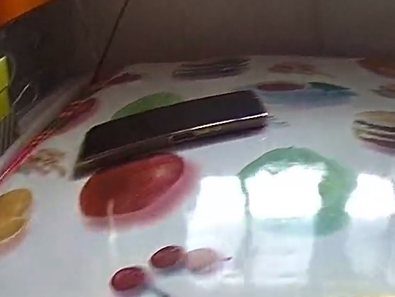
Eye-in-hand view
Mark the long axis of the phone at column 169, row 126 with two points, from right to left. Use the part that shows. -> column 268, row 106 and column 73, row 157
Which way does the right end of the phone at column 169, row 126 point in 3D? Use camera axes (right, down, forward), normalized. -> (0.98, -0.18, 0.06)
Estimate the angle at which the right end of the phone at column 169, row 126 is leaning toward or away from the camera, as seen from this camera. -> 0°
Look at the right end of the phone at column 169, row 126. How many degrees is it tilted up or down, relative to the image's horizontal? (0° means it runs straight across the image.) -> 15° up
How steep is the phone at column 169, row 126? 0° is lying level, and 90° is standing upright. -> 0°
